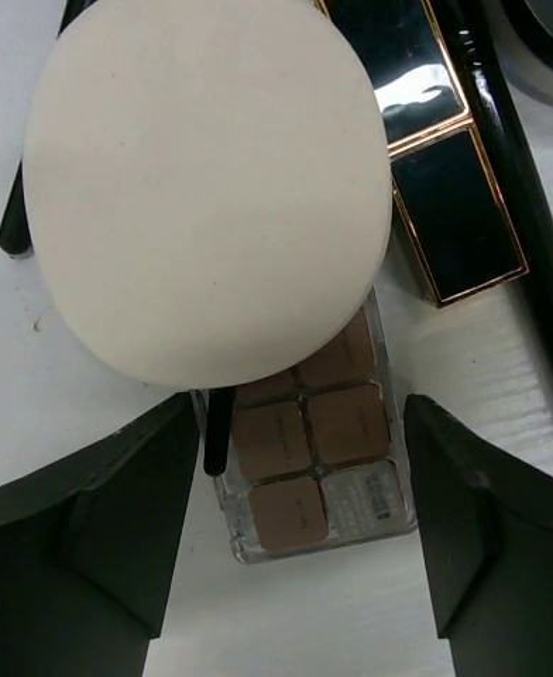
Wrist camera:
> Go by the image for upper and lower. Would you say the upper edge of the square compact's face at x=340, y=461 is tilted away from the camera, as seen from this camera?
no
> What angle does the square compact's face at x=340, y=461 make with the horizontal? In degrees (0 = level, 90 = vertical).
5 degrees
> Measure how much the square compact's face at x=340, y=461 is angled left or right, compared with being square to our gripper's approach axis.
right by 3 degrees
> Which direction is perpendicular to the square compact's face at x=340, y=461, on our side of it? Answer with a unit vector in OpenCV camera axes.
[-0.06, 0.09, -0.99]
